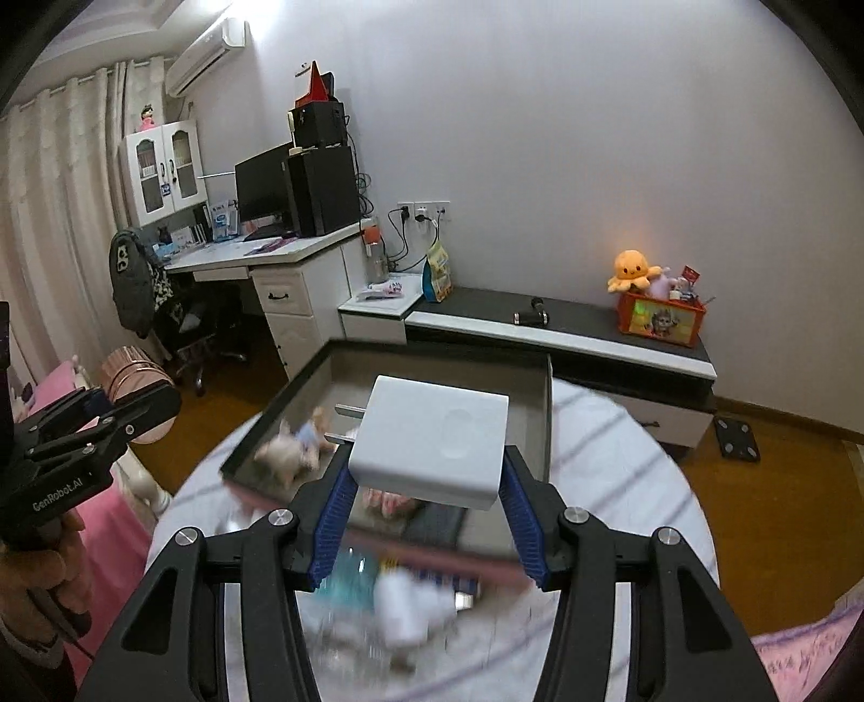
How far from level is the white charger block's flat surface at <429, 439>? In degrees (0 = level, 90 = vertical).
13°.
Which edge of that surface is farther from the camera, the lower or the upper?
The upper edge.
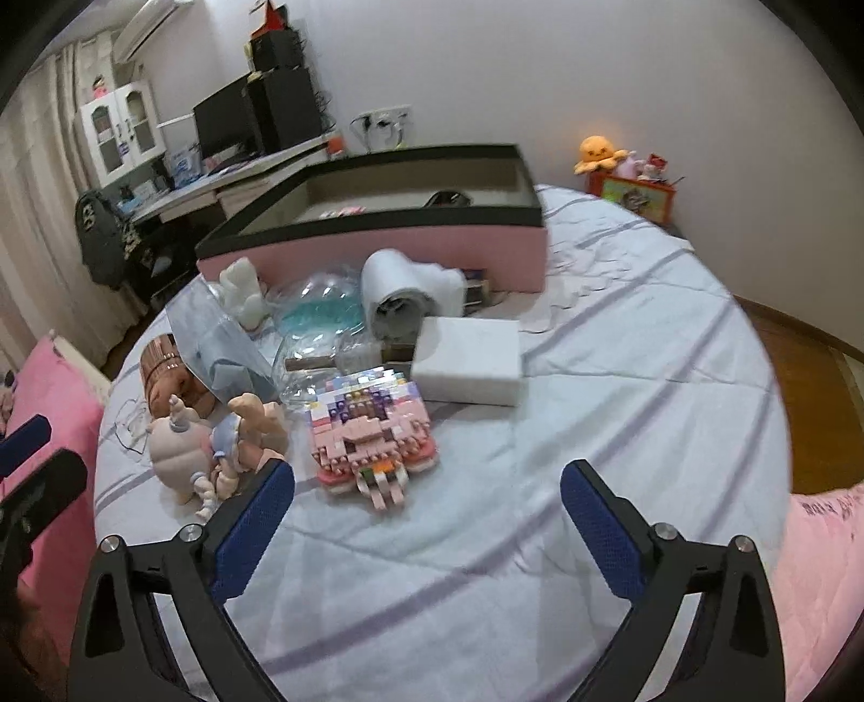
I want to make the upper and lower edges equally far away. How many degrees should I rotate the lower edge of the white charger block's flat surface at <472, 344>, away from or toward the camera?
Turn it away from the camera by 44°.
